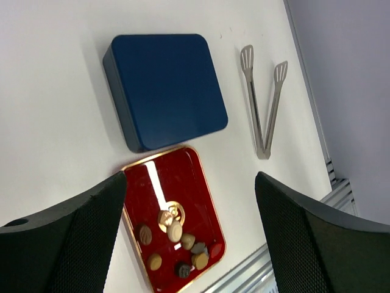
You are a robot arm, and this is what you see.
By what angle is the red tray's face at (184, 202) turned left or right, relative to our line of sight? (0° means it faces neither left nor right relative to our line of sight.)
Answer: 29 degrees right
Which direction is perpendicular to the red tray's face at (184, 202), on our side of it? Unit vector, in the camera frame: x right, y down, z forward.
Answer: x=0.53, y=-0.11, z=-0.84
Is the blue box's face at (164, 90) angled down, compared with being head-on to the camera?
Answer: No
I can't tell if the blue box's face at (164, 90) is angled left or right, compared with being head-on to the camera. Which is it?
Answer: Right
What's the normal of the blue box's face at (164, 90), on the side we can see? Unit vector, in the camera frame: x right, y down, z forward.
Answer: x=0.53, y=-0.11, z=-0.84
